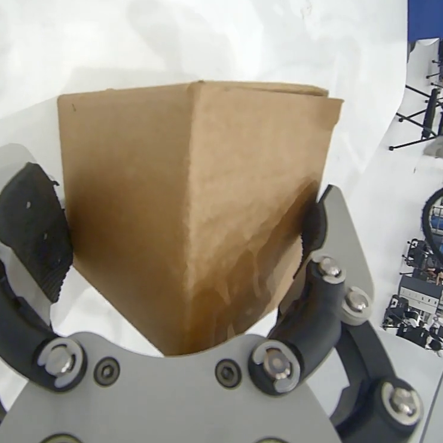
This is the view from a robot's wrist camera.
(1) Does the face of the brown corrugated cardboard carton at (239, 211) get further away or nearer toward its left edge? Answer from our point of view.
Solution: Nearer
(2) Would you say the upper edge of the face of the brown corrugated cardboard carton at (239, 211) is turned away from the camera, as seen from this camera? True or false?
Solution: False
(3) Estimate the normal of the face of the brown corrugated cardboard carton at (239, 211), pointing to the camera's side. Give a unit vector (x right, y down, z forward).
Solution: x=0.75, y=0.34, z=-0.57
